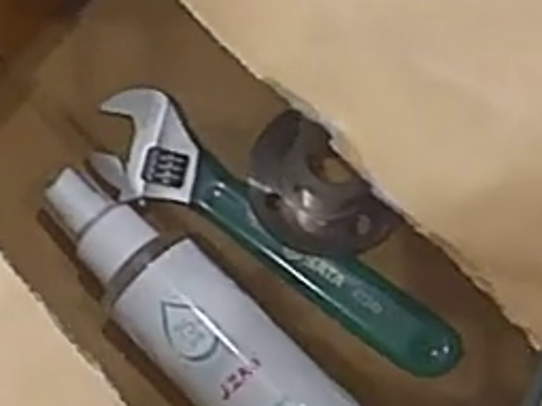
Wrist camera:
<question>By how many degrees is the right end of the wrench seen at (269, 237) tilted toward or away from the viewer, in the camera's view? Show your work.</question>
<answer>Ends: right (451, 370); left (96, 112)
Axis, left to right (right, down, forward): [0.80, 0.59, -0.12]
Result: 6° toward.</answer>
